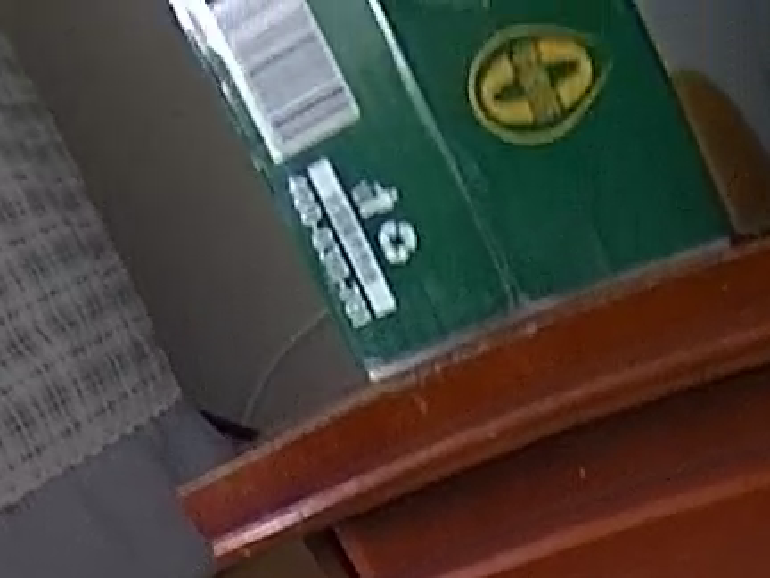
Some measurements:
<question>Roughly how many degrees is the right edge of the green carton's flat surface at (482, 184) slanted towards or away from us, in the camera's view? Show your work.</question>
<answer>Normal (right, down, forward): [-0.49, 0.23, -0.84]
Result: Towards us by 26 degrees</answer>
